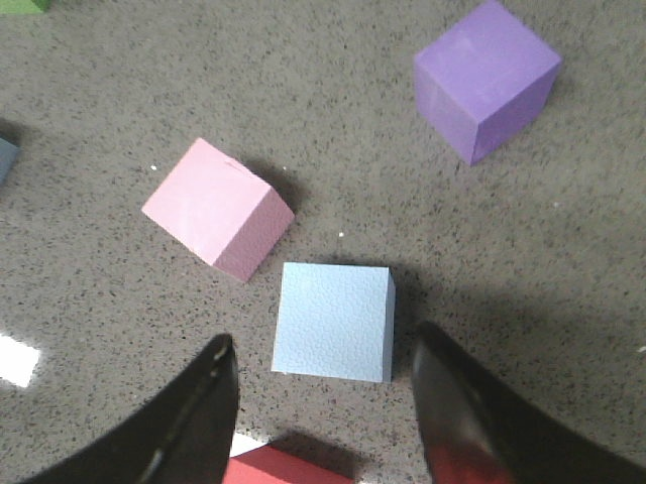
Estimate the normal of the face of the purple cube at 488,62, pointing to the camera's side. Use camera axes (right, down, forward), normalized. (-0.19, -0.24, -0.95)
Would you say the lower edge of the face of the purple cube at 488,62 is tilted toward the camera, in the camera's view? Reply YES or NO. YES
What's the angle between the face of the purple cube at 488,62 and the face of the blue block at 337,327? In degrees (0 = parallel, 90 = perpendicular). 1°
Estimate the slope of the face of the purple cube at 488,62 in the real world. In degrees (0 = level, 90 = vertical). 1°
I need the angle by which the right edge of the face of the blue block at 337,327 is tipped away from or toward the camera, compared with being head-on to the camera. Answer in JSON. {"direction": "toward", "degrees": 9}
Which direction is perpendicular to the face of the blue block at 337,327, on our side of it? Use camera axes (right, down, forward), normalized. (-0.19, -0.26, -0.95)
